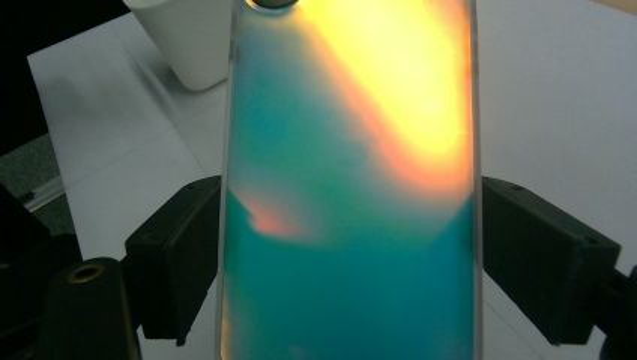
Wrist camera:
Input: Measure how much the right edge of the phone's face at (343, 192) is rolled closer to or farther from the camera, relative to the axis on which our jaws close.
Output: Closer to the camera by 2 degrees.
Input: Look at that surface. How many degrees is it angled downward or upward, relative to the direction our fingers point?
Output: Upward by 24 degrees.
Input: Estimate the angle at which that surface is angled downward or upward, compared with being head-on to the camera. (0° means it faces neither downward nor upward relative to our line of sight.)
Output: Upward by 5 degrees.
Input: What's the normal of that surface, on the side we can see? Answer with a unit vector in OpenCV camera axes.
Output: x=-0.03, y=-0.12, z=-0.99
